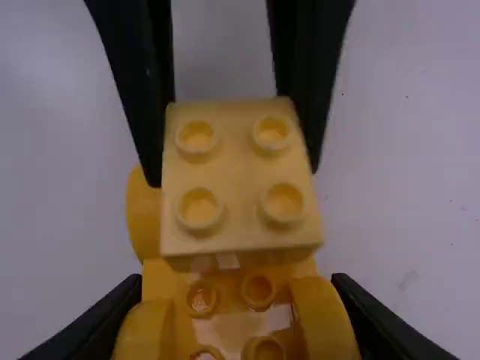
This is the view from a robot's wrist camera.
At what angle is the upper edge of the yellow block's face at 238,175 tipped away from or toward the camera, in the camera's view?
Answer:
Away from the camera by 24 degrees.
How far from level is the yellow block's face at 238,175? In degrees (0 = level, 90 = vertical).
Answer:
8 degrees.
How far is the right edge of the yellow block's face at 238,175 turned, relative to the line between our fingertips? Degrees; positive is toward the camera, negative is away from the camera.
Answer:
0
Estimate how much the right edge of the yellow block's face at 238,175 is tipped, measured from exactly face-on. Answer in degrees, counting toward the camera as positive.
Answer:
1
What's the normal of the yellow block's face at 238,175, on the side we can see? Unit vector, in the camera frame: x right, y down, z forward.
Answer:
x=-0.01, y=-0.40, z=-0.92
